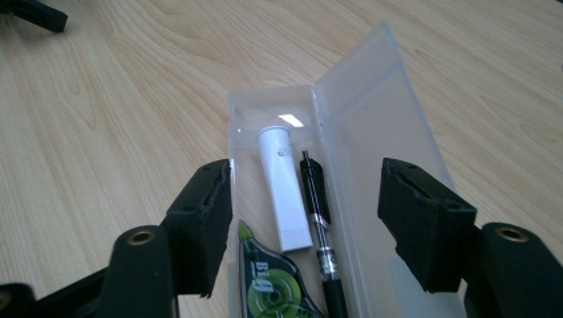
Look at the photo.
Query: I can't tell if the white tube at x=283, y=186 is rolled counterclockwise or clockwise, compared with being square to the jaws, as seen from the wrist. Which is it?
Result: Counterclockwise
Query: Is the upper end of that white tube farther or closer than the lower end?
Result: Farther
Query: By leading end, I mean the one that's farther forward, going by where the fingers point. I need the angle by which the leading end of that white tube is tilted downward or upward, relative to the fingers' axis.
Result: Upward by 45°
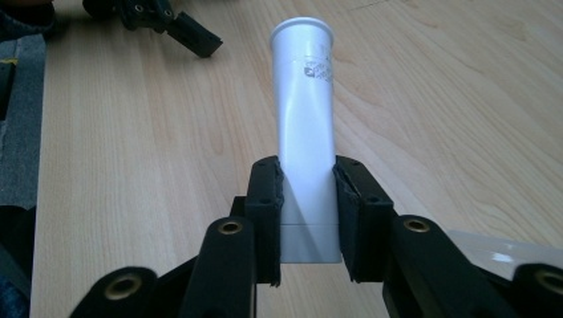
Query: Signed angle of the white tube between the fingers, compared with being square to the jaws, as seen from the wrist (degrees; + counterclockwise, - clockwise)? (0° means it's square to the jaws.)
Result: 3
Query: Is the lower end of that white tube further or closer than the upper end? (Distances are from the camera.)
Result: Closer
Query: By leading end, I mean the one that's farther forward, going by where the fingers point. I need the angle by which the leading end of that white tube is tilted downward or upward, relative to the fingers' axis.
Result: Upward by 64°
